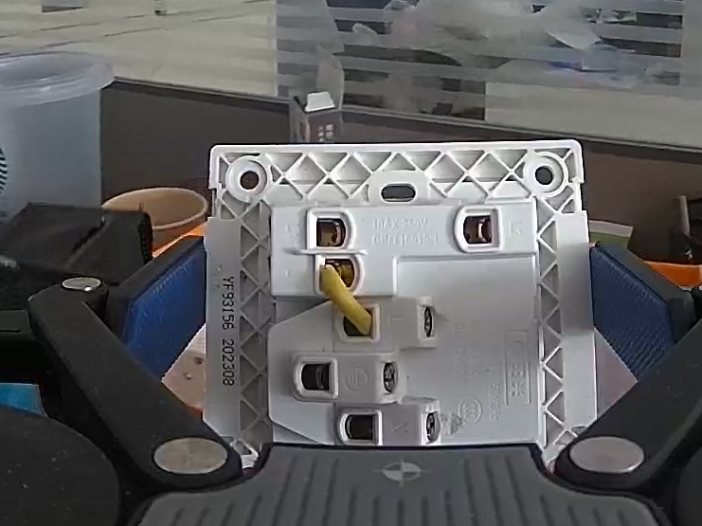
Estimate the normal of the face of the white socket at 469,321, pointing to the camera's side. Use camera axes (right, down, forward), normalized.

[0.00, -0.17, -0.99]

